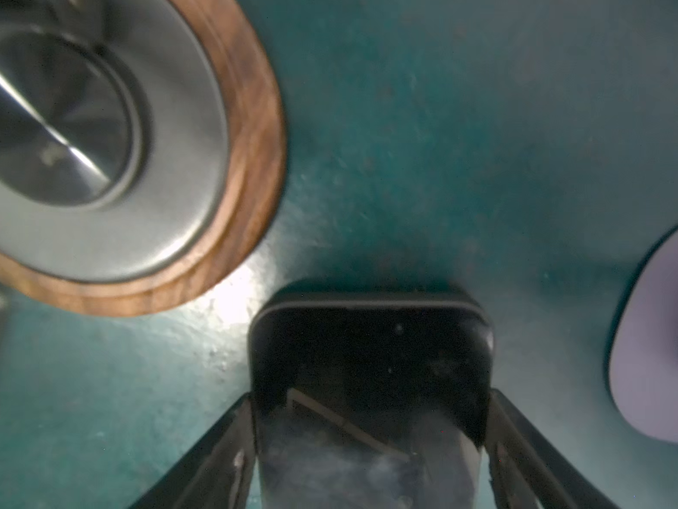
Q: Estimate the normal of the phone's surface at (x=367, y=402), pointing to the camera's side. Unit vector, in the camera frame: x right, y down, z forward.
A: x=-0.10, y=0.18, z=-0.98
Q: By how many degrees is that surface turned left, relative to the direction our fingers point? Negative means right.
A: 0
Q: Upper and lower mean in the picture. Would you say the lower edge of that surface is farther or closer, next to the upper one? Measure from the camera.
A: farther
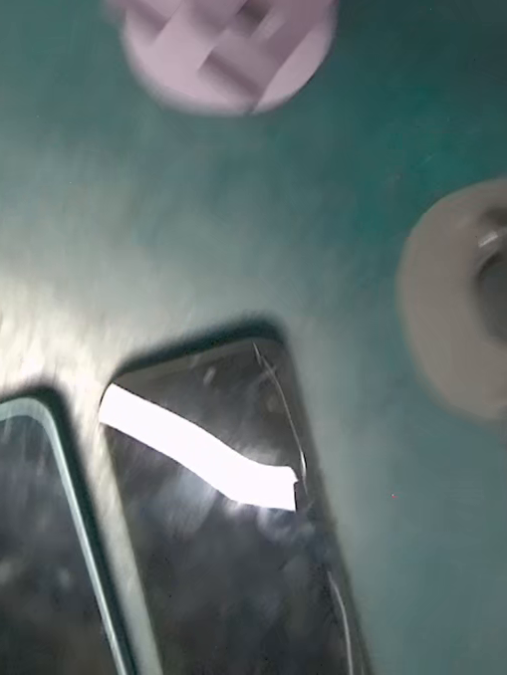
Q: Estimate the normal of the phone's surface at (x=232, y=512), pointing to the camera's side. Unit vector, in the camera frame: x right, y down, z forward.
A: x=0.03, y=0.28, z=-0.96
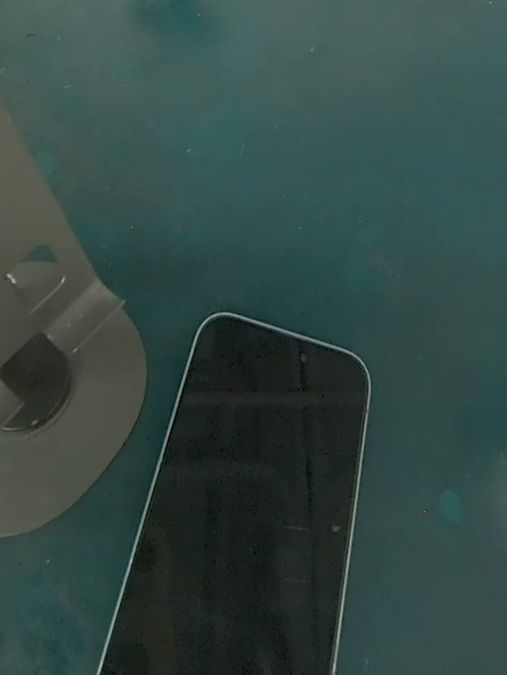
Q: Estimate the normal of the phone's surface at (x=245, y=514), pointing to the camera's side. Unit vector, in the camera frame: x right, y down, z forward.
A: x=0.19, y=-0.29, z=-0.94
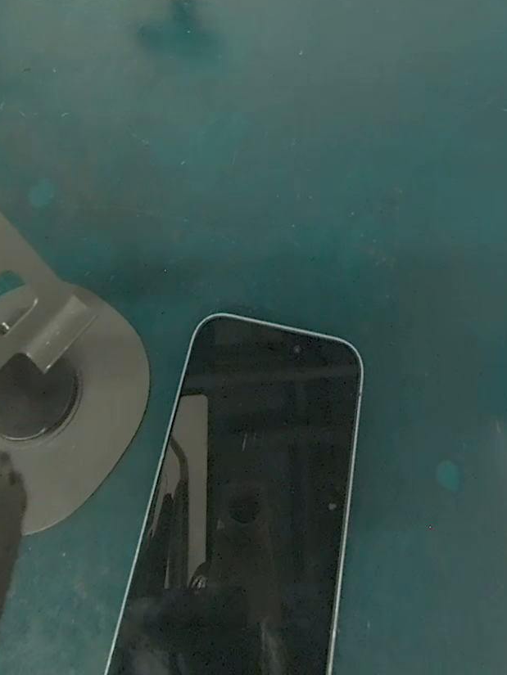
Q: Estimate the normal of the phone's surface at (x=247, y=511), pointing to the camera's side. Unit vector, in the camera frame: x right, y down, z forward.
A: x=0.04, y=-0.28, z=-0.96
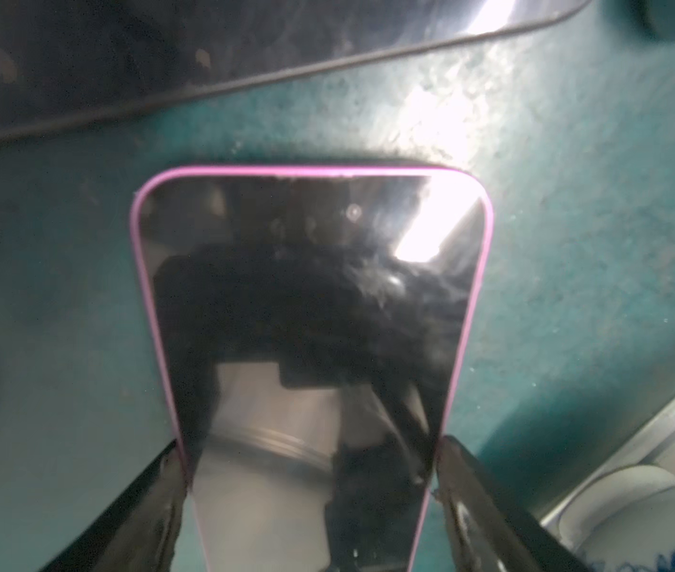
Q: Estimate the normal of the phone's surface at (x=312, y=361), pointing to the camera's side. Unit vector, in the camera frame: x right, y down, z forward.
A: x=0.13, y=0.43, z=-0.89
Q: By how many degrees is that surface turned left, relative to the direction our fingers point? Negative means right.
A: -3
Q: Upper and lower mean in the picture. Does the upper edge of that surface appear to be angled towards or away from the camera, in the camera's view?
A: towards
